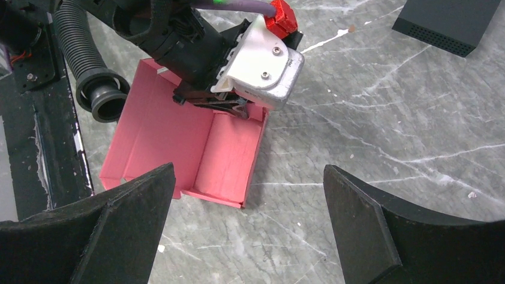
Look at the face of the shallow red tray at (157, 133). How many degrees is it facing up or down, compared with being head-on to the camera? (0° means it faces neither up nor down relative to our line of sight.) Down by 9 degrees
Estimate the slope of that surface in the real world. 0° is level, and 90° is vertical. 73 degrees
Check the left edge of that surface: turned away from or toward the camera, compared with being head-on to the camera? Toward the camera
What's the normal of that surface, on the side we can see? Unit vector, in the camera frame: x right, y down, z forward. (0.87, 0.14, -0.48)
